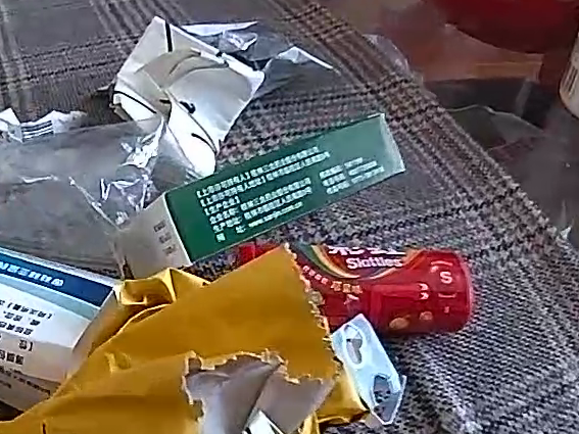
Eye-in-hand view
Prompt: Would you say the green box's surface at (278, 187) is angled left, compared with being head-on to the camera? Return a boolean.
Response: false

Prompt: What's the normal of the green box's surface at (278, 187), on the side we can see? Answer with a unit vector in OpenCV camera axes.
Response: (0.47, -0.19, -0.86)

